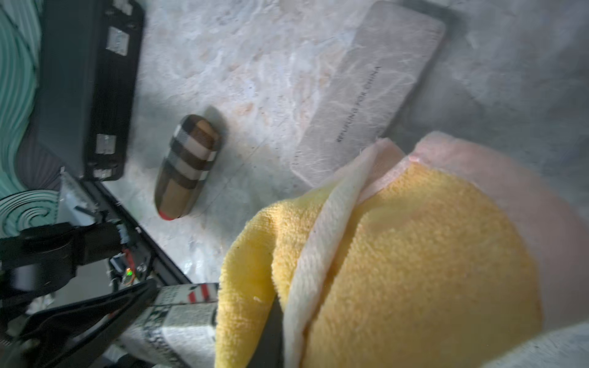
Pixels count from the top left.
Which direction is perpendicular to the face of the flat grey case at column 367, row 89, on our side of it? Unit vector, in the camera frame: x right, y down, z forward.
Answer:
x=-0.43, y=0.05, z=-0.90
